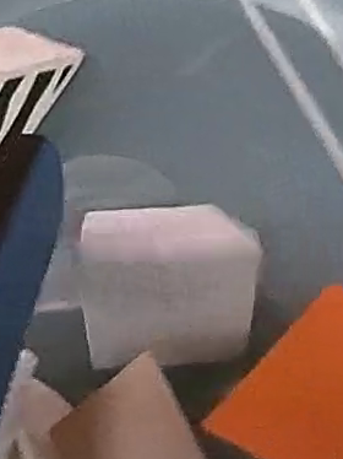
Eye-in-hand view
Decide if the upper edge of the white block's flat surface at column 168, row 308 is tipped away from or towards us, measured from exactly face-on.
Towards
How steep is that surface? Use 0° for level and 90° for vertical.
64°
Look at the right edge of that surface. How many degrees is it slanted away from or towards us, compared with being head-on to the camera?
Away by 5°
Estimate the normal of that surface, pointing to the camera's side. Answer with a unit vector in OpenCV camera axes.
[0.07, 0.62, -0.78]
